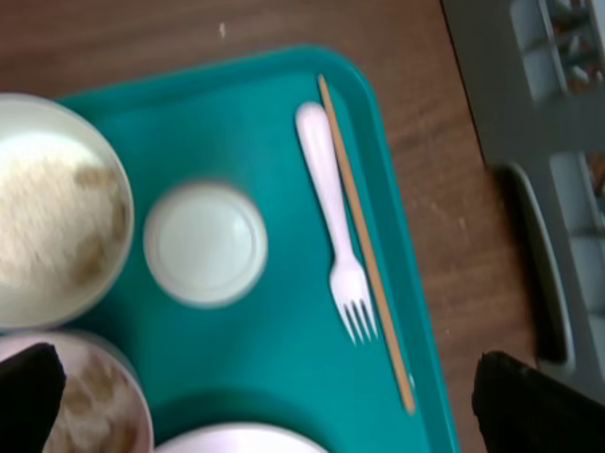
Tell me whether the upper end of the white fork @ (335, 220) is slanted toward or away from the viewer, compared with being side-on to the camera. Toward
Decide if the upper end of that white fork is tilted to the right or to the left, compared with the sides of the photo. Left
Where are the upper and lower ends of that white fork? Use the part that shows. (308, 102) and (363, 341)
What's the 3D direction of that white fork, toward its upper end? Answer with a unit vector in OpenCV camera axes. x=-0.23, y=-0.96, z=-0.14
